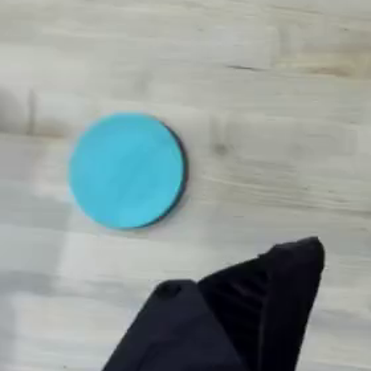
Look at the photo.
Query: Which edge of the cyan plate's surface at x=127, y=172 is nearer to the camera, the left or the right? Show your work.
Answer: Normal (right, down, forward): (-0.50, -0.11, -0.86)
Result: Right.
